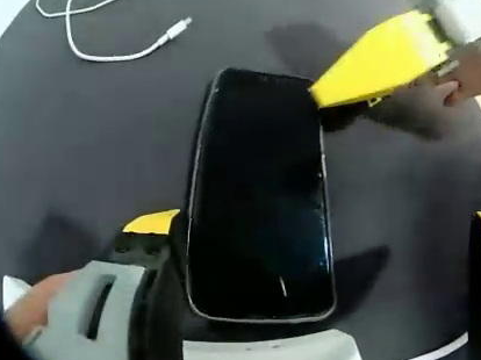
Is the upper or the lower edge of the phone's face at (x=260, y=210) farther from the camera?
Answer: the upper edge
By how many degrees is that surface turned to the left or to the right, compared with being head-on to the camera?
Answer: 6 degrees to the right
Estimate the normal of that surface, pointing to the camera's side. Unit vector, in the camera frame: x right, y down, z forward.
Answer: x=0.03, y=-0.33, z=-0.94
